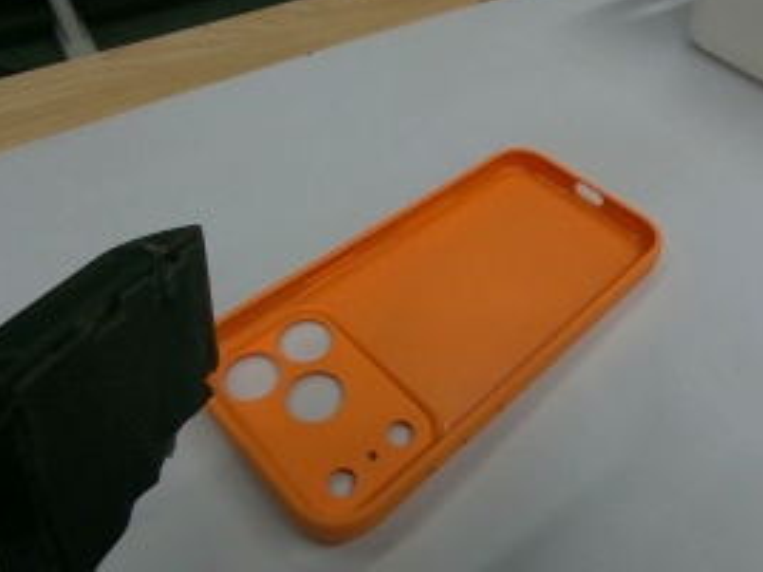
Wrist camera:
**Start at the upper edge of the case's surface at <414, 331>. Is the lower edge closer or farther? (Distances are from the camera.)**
closer

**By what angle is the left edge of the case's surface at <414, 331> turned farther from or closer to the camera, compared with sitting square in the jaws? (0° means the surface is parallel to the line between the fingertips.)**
3 deg closer

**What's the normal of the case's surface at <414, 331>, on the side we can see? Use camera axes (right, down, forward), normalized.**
(-0.04, -0.63, -0.77)

